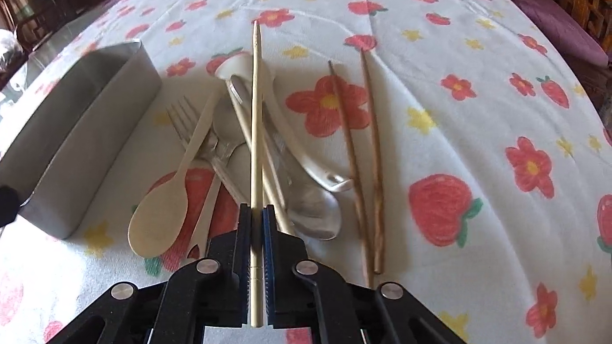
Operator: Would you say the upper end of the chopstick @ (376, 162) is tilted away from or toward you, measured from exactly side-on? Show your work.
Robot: Ends: upper (362, 50); lower (377, 274)
Axis, lower to upper (right, down, forward): x=0.09, y=-0.85, z=0.52
Result: Away from me
